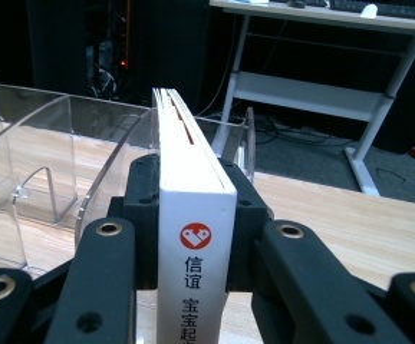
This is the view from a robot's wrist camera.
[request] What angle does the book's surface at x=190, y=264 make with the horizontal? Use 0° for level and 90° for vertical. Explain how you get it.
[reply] Normal (right, down, forward): (0.18, 0.34, -0.92)
Up: (0.15, -0.82, -0.55)
Result: 75 deg
